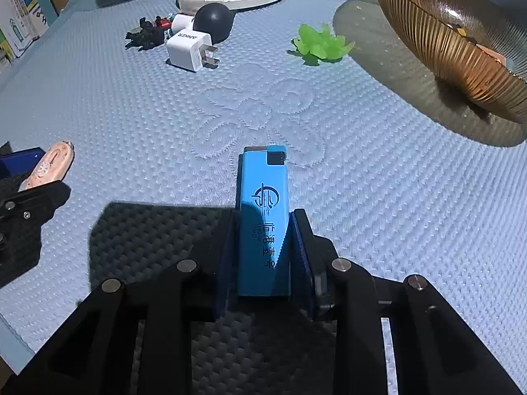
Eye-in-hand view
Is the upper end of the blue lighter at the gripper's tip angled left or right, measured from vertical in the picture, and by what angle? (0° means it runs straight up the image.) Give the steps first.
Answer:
Ends: upper x=264, y=145; lower x=265, y=296
Result: 0°
